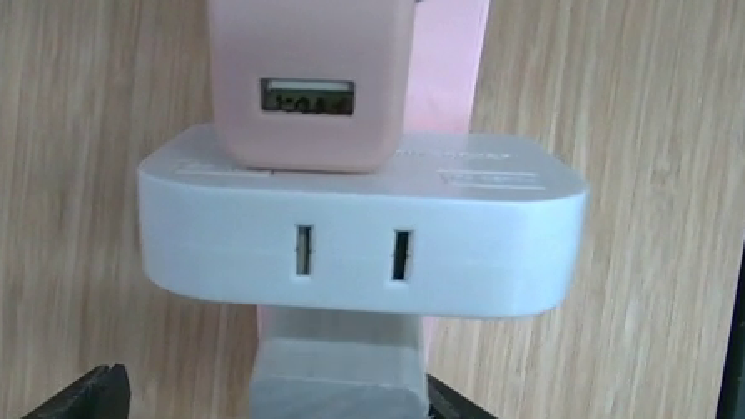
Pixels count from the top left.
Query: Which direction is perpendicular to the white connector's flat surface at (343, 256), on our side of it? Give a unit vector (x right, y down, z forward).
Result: x=0.01, y=0.22, z=-0.98
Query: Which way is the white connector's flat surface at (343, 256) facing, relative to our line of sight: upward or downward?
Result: downward
